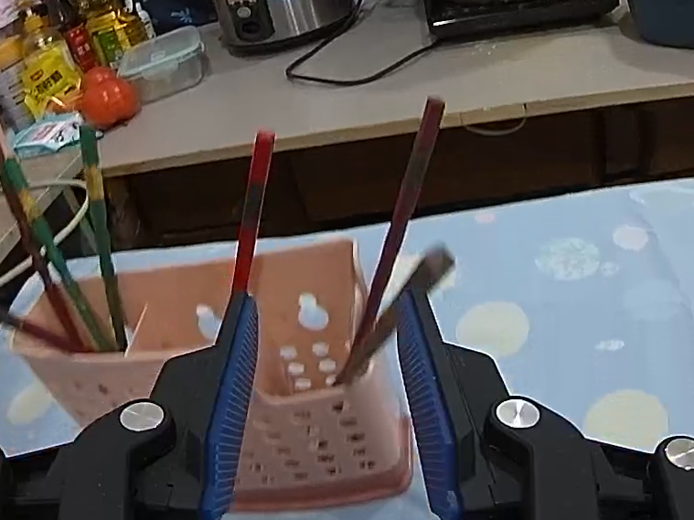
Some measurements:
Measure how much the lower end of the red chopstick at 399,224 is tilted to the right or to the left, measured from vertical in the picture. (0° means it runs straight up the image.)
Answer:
left by 18°
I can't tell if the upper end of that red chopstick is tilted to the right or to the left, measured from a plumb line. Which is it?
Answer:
right
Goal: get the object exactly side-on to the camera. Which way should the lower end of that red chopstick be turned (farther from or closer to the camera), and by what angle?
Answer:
turn it closer to the camera by 20°
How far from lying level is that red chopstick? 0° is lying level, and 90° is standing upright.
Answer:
58°
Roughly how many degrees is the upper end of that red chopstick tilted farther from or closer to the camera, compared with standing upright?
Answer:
farther by 13°
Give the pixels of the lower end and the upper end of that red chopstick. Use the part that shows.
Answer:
357,349 and 438,97
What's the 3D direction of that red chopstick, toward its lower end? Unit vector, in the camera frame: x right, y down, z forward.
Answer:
[-0.26, 0.87, 0.41]
